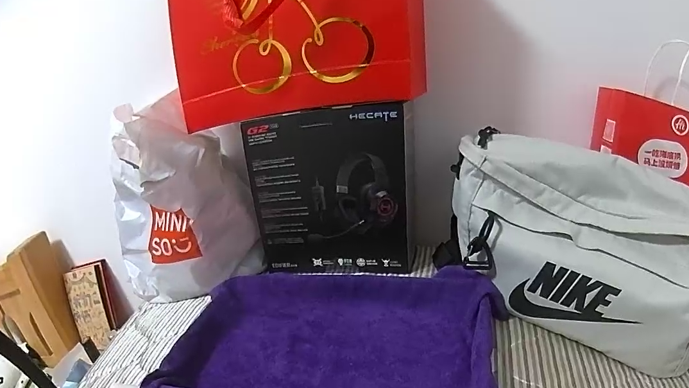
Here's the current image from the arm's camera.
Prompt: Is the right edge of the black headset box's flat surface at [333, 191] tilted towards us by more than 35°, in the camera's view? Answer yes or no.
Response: No.

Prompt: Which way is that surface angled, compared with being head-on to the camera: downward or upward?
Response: Downward.

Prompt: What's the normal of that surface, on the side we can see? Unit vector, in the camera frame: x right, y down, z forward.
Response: x=-0.25, y=0.32, z=-0.91

